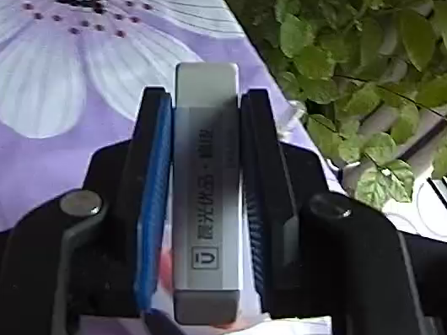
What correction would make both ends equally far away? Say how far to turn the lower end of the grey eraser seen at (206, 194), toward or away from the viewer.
turn it 4 deg away from the viewer
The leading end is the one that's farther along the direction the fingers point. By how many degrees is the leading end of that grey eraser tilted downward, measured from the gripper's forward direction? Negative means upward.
-47
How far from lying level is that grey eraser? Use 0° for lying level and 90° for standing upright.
18 deg
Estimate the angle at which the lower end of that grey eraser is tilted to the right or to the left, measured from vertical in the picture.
0 deg
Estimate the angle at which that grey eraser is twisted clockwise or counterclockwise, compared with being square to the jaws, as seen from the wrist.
0 deg
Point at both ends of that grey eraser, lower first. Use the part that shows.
(206, 325) and (205, 62)
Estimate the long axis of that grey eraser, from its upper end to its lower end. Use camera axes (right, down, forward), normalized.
(0.01, 0.99, -0.11)
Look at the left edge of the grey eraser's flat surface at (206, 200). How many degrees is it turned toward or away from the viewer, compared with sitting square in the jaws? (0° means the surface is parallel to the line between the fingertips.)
0 deg
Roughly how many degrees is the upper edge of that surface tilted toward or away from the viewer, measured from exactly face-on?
3 deg away
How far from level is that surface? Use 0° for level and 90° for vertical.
26 deg
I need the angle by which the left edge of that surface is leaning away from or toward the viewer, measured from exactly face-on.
0 deg
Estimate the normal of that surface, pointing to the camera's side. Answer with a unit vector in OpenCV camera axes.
(0.04, -0.11, -0.99)
